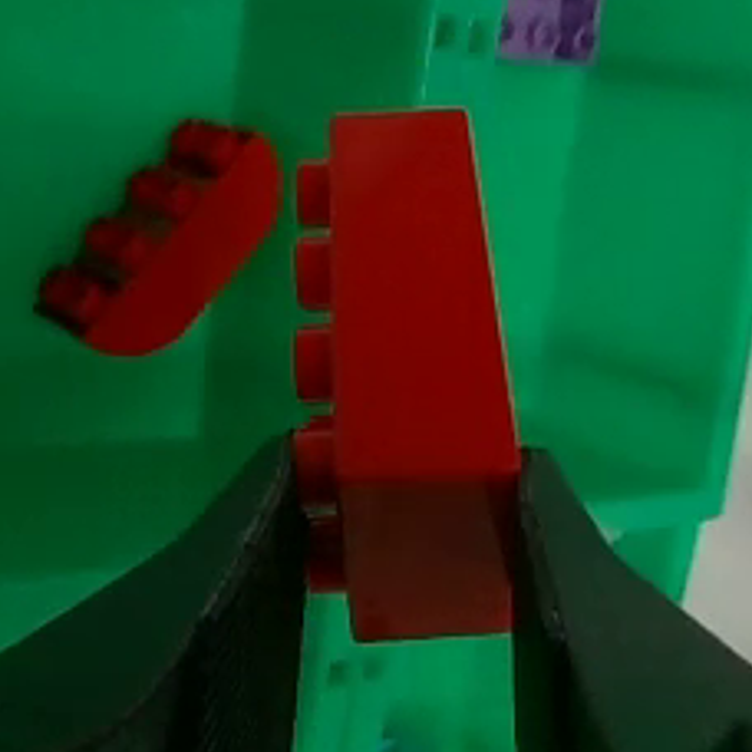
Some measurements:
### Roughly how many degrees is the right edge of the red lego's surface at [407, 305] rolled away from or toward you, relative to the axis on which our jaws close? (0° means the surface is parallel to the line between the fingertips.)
away by 1°

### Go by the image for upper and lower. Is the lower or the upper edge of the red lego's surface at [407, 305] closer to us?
lower

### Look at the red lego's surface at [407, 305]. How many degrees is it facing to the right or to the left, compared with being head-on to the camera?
left by 1°

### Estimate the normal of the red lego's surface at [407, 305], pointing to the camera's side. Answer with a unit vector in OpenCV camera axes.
(-0.04, -0.61, -0.79)

